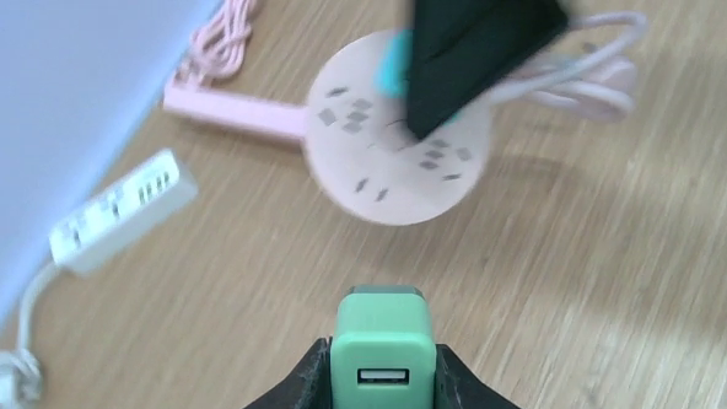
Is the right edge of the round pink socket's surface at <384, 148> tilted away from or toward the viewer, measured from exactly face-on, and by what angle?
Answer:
2° toward
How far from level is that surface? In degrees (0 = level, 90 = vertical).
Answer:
49°
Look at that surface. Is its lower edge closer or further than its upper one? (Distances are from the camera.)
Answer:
further
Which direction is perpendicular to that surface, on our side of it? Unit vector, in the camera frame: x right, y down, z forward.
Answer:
x=-0.08, y=0.25, z=-0.96
